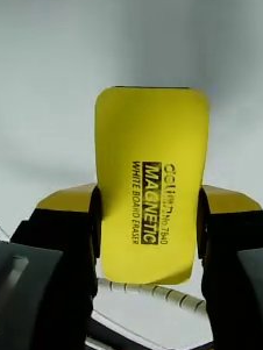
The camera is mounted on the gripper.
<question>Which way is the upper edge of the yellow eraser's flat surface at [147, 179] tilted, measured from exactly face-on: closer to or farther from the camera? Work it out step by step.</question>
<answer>Normal (right, down, forward): x=-0.09, y=0.32, z=-0.94
Result: Closer.</answer>
